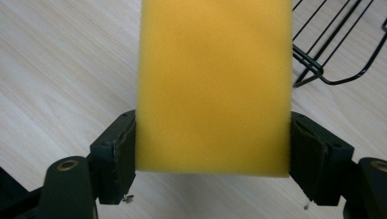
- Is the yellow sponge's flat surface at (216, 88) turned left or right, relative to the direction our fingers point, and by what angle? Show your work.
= Normal (right, down, forward): x=-0.02, y=0.01, z=-1.00
Fingers: x=-0.01, y=-0.31, z=0.95
Result: 2 degrees left.
